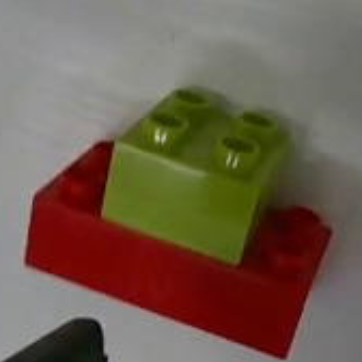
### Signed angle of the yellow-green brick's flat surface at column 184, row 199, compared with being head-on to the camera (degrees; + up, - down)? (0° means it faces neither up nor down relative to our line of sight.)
-22

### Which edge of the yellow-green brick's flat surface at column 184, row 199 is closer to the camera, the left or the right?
right

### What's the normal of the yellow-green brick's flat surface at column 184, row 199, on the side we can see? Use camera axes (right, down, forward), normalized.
(-0.30, 0.34, -0.89)

